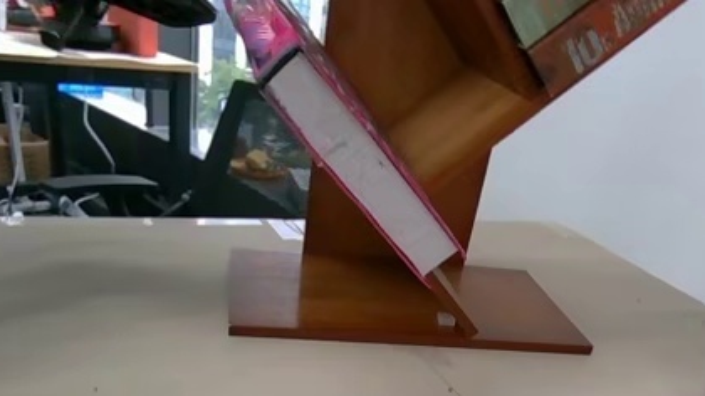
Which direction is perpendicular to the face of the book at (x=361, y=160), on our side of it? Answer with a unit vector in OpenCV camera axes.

x=0.30, y=0.32, z=-0.90

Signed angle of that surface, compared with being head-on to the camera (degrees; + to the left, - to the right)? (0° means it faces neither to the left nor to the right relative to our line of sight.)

-19

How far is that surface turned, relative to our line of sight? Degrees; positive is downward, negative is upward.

16

